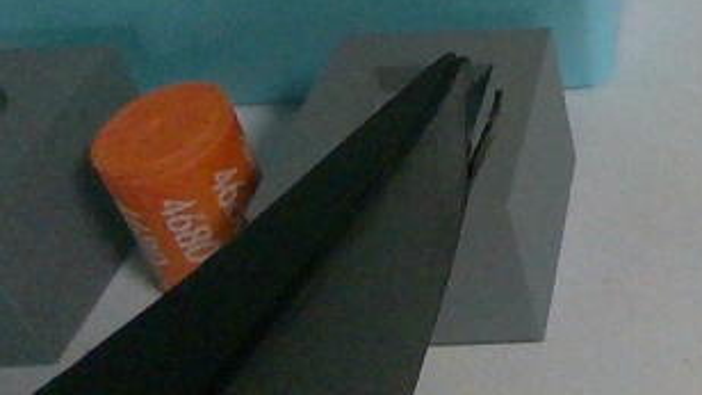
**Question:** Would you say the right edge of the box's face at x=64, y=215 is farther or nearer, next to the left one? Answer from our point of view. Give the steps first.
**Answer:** Normal (right, down, forward): (0.93, 0.06, -0.37)
Result: Farther.

